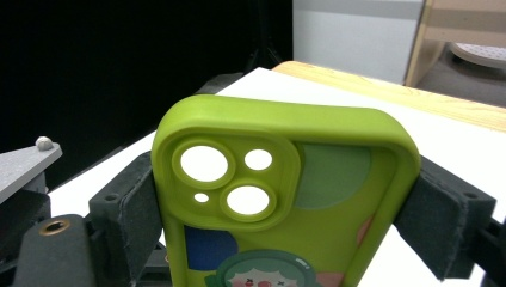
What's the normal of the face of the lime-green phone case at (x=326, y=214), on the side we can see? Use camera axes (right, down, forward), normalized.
x=0.00, y=0.44, z=-0.90

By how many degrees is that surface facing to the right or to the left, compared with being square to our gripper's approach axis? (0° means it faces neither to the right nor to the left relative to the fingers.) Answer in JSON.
{"direction": "none", "degrees": 0}

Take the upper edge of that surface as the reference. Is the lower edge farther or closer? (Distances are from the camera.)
farther

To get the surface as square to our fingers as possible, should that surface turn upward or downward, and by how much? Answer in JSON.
{"turn": "up", "degrees": 8}

